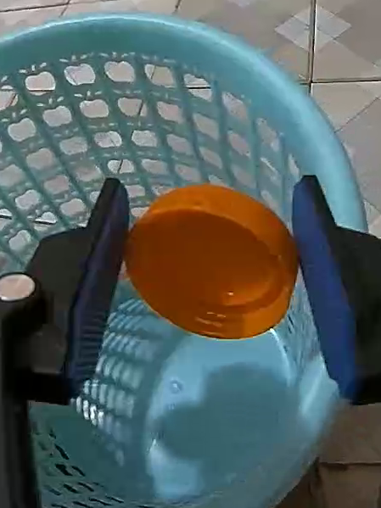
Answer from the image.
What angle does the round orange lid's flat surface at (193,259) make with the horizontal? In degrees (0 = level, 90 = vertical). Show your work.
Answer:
Normal (right, down, forward): [-0.19, 0.60, -0.77]
Up: [-0.25, -0.45, -0.86]
Result: 64°
